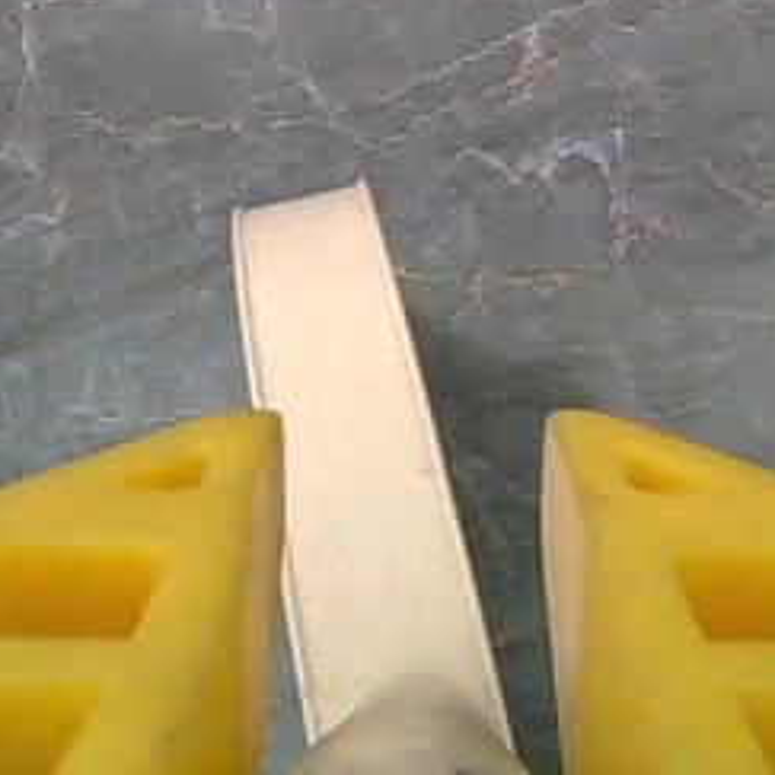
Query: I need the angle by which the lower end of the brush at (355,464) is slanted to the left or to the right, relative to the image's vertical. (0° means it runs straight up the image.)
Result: 12° right.
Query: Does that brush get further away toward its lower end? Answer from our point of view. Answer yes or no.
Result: No.
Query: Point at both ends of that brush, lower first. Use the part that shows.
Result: (418,774) and (300,194)
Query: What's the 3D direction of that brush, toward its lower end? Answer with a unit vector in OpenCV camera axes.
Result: [0.22, 0.93, -0.30]
